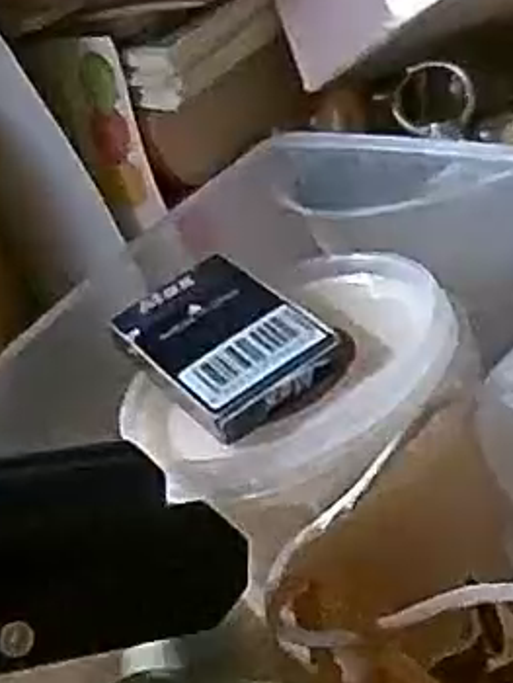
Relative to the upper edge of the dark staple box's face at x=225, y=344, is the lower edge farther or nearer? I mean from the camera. Nearer.
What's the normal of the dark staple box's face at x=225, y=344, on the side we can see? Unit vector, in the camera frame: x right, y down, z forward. [-0.30, -0.75, -0.58]
